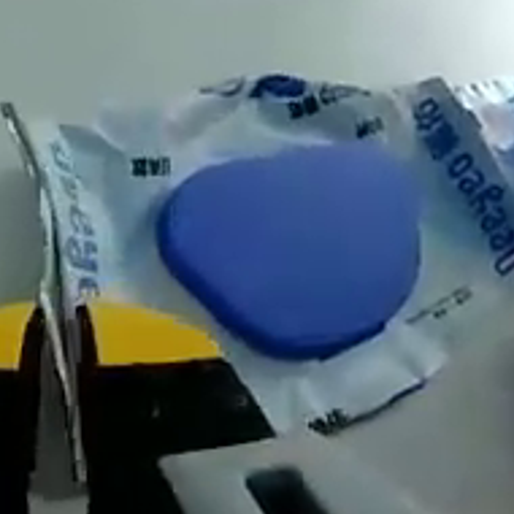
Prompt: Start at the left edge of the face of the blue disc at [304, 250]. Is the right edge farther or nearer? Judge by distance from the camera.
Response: Farther.

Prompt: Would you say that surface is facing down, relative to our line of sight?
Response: No.

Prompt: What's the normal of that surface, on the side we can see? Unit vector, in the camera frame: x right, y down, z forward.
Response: x=0.48, y=-0.37, z=-0.79

